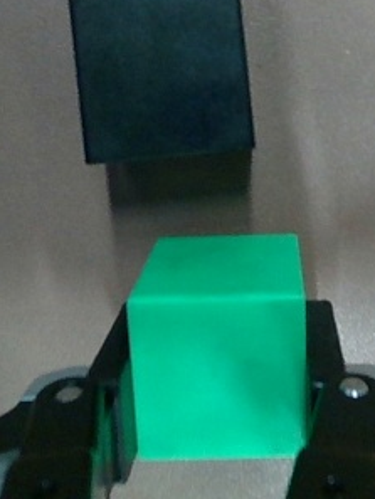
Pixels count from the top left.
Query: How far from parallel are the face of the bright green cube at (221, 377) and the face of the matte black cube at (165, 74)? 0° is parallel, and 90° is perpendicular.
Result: 2 degrees
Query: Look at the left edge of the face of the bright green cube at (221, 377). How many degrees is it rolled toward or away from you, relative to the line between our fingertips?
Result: 1 degree away
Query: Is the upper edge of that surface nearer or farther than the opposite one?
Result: nearer
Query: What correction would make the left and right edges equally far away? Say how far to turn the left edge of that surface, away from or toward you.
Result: turn it 5 degrees toward me
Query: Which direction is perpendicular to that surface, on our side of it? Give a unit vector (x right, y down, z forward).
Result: x=-0.14, y=0.26, z=-0.96
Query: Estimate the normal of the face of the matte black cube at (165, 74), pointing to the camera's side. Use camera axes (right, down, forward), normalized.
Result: x=-0.11, y=0.24, z=-0.97
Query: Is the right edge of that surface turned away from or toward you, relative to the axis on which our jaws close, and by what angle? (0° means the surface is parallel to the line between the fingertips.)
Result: 0 degrees
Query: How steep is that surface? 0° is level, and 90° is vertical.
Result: 1 degree
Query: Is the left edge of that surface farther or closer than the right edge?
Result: farther
